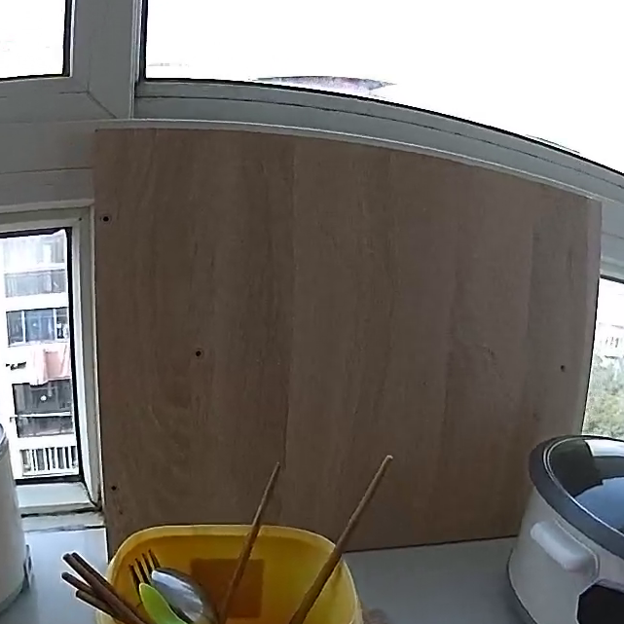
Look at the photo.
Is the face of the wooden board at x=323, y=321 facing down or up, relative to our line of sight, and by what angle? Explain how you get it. Normal (right, down, forward): (0.32, 0.07, -0.94)
Result: 5 degrees down
